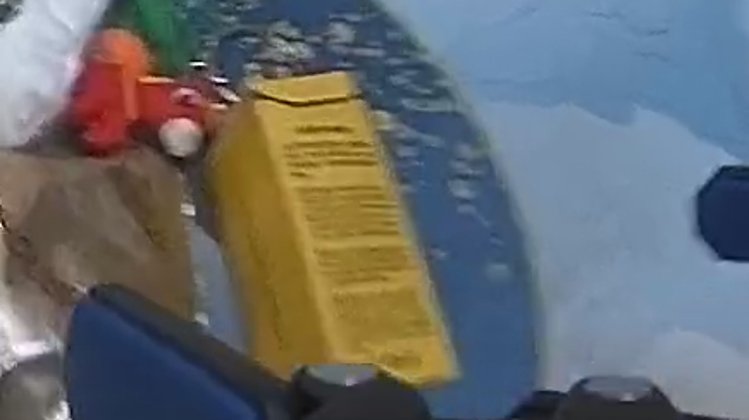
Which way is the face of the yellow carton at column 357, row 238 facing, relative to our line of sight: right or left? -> Right
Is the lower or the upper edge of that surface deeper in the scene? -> The upper edge
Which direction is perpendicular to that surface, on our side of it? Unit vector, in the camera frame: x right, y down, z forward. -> (0.50, -0.51, -0.70)
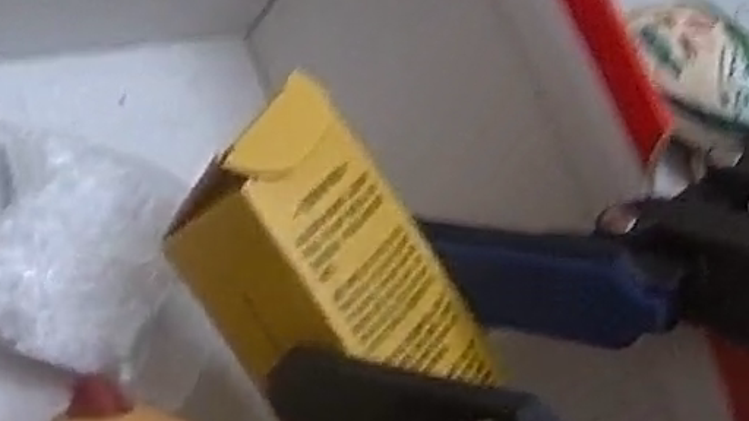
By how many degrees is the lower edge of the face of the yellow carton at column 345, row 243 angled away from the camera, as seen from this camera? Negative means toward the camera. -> -21
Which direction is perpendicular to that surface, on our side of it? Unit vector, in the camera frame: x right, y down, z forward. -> (0.58, -0.32, -0.75)
